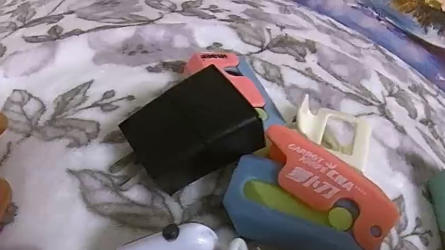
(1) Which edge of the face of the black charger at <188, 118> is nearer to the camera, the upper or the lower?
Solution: the lower edge
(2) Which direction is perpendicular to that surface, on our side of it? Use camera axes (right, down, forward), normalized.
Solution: [-0.21, -0.49, -0.84]
